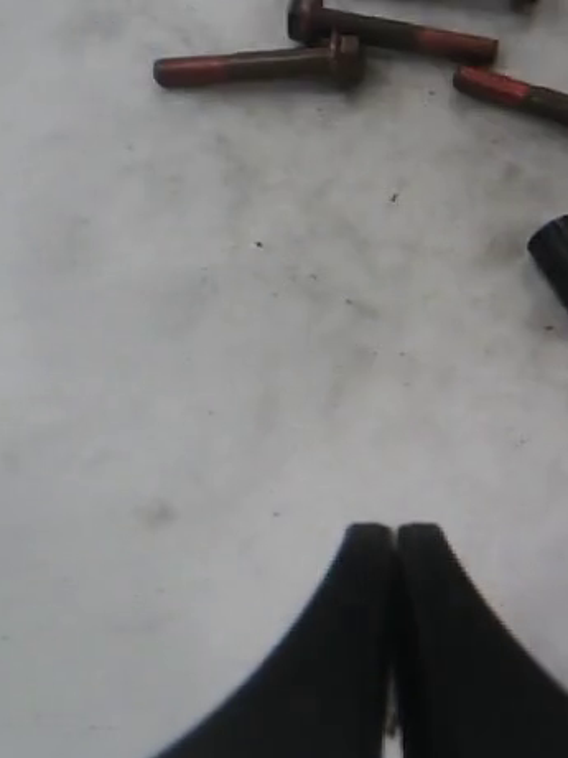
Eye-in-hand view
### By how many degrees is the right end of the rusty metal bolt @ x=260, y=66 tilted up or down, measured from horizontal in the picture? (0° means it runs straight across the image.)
up by 4°

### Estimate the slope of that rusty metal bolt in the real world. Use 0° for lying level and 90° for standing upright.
5°

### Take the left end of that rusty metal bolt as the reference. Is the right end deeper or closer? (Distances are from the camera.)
closer

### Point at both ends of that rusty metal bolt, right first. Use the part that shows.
x=363, y=59 and x=153, y=73

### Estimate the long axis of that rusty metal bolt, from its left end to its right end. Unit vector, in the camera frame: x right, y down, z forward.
(0.97, -0.02, -0.25)

